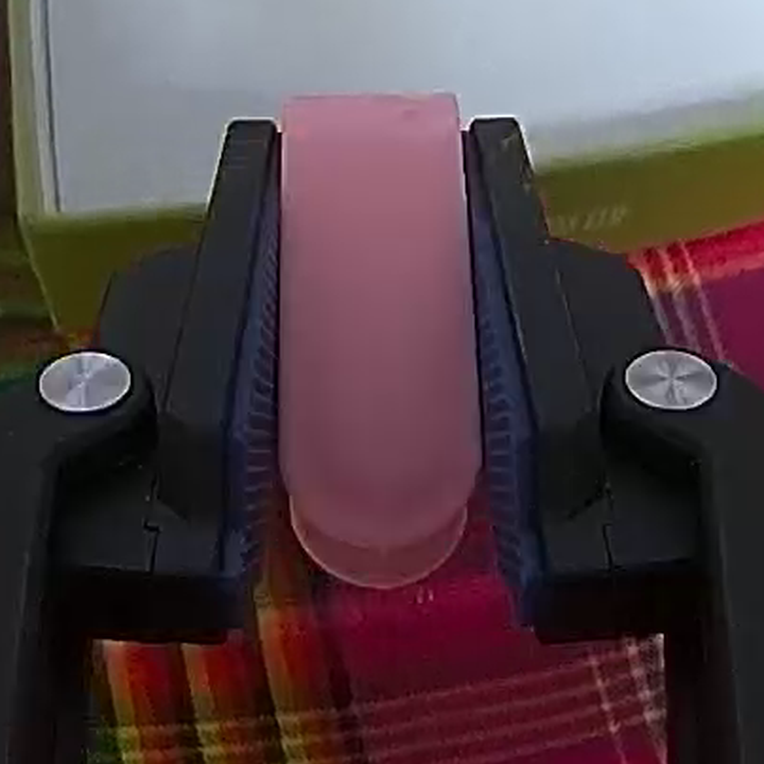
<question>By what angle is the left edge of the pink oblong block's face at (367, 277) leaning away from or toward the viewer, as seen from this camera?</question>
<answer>4° toward</answer>
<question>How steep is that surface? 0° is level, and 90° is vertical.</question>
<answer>3°</answer>
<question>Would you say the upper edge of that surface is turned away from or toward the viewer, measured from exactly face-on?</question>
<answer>away</answer>
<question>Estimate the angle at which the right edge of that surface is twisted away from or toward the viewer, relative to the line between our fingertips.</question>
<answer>3° away</answer>
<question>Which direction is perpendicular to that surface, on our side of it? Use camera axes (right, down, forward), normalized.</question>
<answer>(0.07, -0.29, -0.95)</answer>
